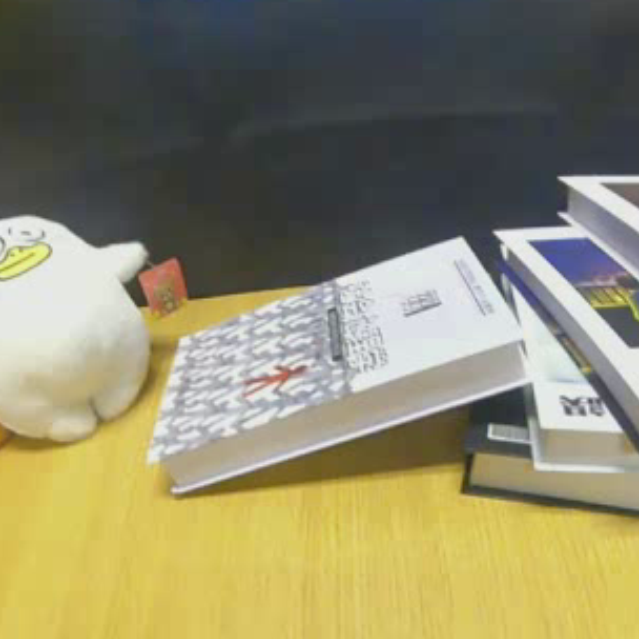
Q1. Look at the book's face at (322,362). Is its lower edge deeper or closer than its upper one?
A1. closer

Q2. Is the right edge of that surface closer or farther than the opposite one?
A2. closer

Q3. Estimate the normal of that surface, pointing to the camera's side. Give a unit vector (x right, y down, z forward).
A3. (-0.41, -0.80, -0.44)

